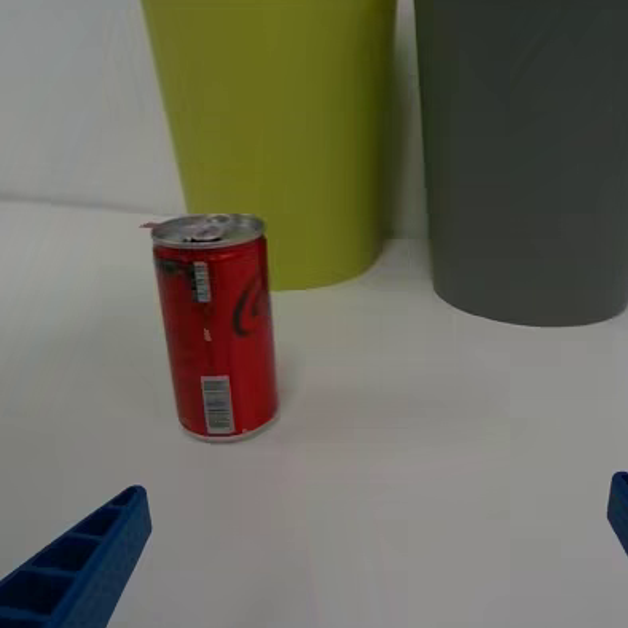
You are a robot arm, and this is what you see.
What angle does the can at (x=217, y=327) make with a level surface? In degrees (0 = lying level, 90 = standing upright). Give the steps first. Ends: lower (x=228, y=439); upper (x=206, y=214)
Axis, upper to lower (right, down, forward): [0.03, 0.91, 0.41]
Up: [-0.04, -0.92, -0.40]
Result: 89 degrees
